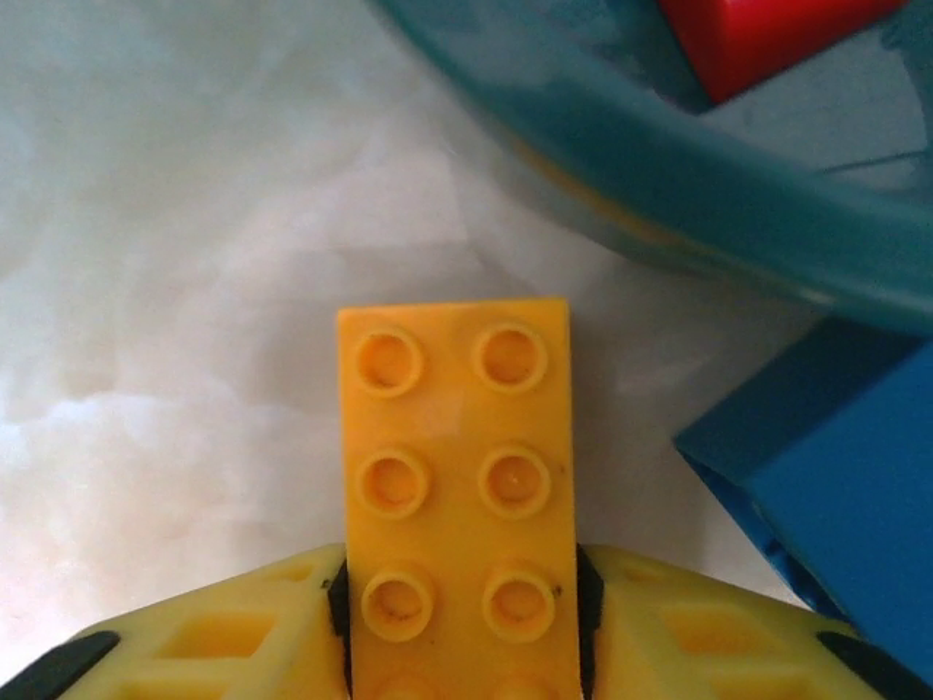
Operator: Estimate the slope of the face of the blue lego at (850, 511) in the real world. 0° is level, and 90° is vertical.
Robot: 2 degrees
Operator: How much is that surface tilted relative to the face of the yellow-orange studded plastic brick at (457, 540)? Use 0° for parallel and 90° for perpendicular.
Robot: 4 degrees
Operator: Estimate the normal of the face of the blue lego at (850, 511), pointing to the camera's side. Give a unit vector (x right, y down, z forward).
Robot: x=-0.13, y=-0.02, z=-0.99
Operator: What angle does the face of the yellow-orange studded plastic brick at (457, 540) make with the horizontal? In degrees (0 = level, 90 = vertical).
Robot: 1 degree
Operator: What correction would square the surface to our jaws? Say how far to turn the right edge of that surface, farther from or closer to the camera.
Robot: turn it 4 degrees farther from the camera
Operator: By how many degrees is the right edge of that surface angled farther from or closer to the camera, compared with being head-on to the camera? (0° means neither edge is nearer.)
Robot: 5 degrees closer
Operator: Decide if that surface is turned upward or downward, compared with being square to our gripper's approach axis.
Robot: up
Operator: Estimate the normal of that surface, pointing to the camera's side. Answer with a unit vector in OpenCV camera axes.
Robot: x=-0.07, y=0.00, z=-1.00
